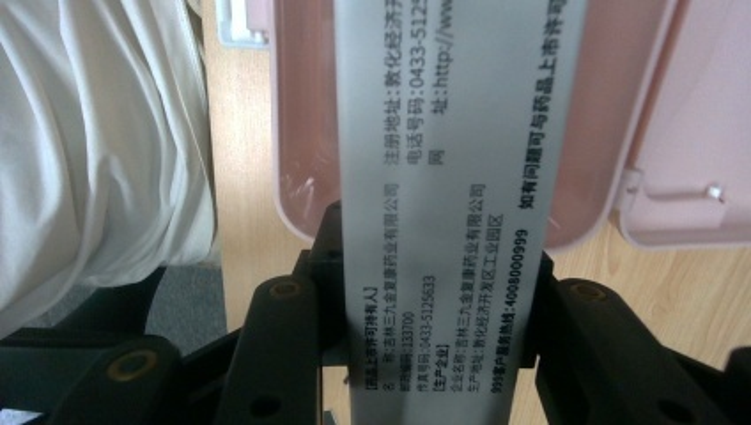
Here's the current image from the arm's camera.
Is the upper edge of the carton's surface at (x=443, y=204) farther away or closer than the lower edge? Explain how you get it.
Normal (right, down, forward): [-0.03, 0.40, -0.92]
Result: Closer.
